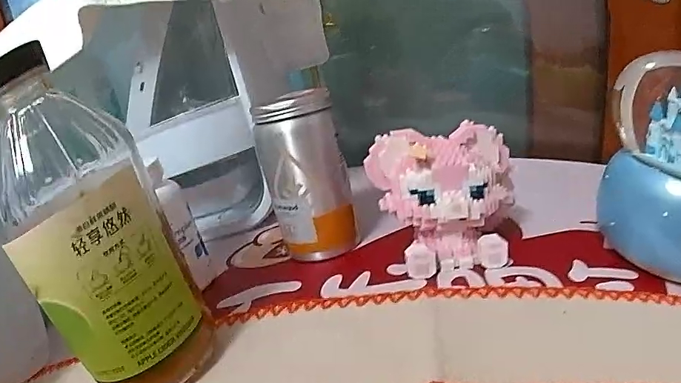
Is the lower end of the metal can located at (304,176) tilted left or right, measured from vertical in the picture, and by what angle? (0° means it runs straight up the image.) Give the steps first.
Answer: Ends: lower (328,258); upper (280,96)
Result: 16° right
